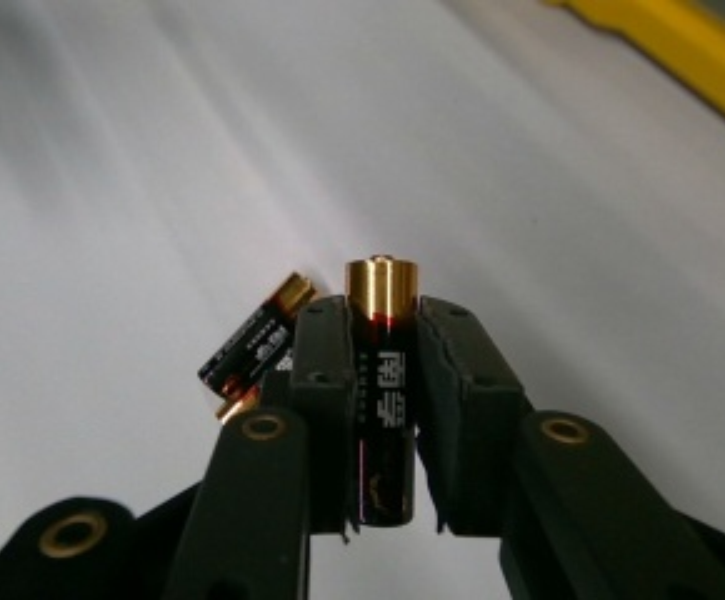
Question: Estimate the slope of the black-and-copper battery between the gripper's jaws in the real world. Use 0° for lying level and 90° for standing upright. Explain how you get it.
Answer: Ends: lower (384, 526); upper (384, 256)
Axis, upper to lower (right, down, forward): x=-0.01, y=0.98, z=-0.18
Up: x=-0.16, y=-0.32, z=-0.93
Result: 8°

